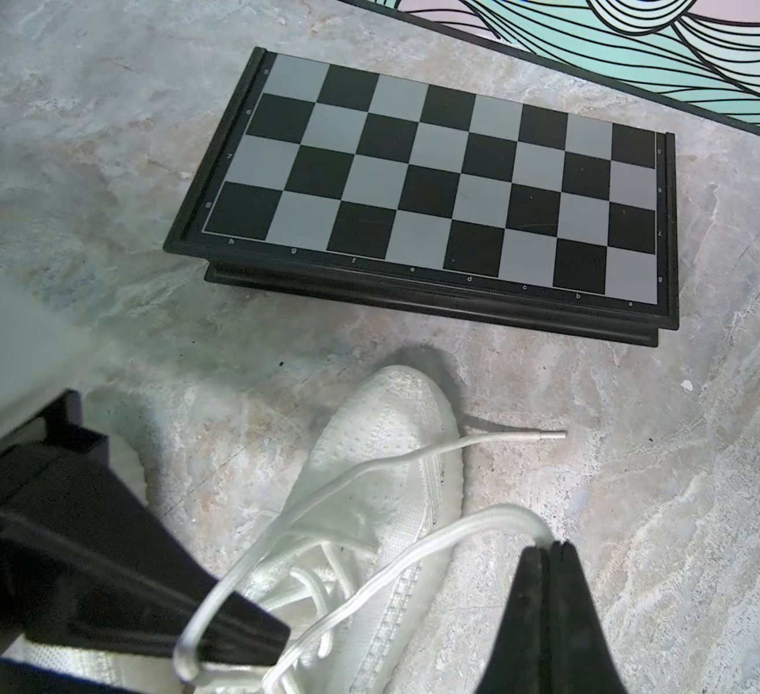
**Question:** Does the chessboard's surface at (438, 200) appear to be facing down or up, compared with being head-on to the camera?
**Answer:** up

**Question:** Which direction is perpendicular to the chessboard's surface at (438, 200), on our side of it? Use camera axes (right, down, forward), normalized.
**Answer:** (-0.23, -0.31, -0.92)

